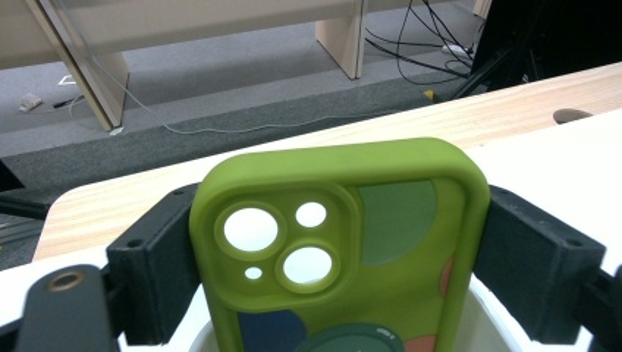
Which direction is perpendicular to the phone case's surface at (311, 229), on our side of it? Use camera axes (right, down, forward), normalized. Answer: (0.08, 0.38, -0.92)
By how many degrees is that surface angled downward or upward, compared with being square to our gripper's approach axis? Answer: 5 deg downward
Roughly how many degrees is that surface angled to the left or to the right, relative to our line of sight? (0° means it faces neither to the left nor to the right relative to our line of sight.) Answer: 6 deg to the right
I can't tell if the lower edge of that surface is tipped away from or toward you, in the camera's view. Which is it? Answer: away from me
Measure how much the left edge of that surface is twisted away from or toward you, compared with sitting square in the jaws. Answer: 5 deg toward me
